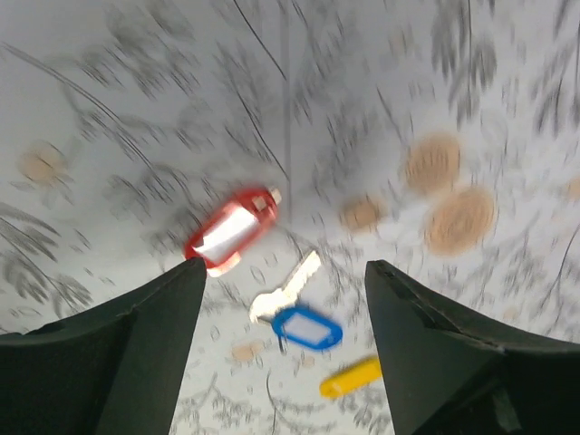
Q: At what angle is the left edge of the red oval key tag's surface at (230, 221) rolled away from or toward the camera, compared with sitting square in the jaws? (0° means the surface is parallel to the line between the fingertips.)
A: Toward by 7 degrees
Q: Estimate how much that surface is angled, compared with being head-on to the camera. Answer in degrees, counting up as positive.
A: -28
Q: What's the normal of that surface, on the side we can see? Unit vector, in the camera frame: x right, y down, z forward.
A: [0.12, 0.46, -0.88]
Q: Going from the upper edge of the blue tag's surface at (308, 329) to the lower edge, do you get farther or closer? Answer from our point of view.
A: Farther
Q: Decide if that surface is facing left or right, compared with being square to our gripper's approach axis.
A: Right
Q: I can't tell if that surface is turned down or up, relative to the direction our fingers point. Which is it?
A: Up
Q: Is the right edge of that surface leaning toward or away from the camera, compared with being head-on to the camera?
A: Away
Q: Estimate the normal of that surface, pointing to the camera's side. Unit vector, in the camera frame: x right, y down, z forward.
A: [0.19, 0.52, -0.83]
